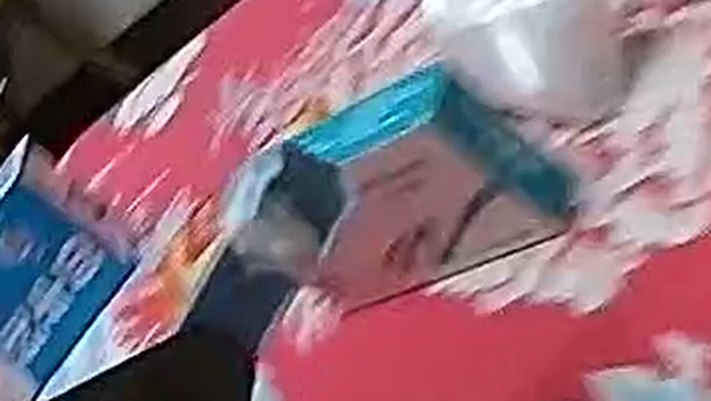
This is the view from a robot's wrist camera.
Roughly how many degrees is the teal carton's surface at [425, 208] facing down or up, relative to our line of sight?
55° down

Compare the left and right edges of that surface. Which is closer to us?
right

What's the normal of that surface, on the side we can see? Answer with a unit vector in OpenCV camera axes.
[-0.25, 0.79, -0.55]

